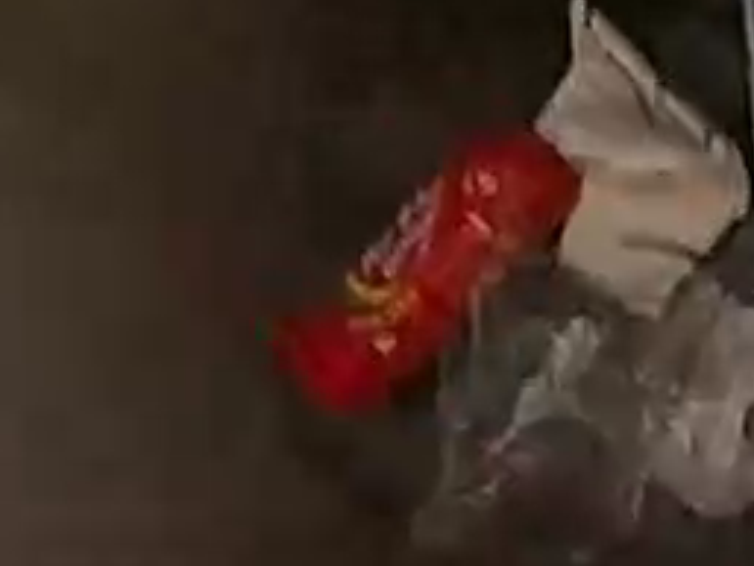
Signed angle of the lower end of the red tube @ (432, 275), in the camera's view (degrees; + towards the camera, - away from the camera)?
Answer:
-15
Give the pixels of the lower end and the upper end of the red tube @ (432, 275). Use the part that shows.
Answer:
(316, 405) and (546, 143)
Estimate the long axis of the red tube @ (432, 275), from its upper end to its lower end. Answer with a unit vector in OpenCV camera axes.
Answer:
[-0.62, 0.73, 0.28]
